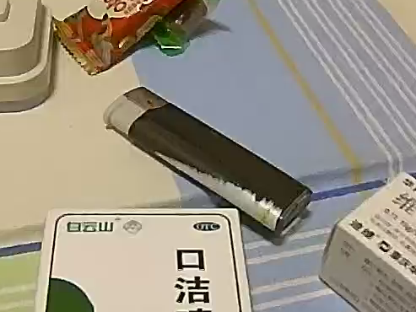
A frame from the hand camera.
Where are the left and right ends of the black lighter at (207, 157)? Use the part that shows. (113, 98) and (300, 216)
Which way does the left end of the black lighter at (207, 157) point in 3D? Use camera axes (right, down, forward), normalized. (-0.78, -0.49, 0.40)
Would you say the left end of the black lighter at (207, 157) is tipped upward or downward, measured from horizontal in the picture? up
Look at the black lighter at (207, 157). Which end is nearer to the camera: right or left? right
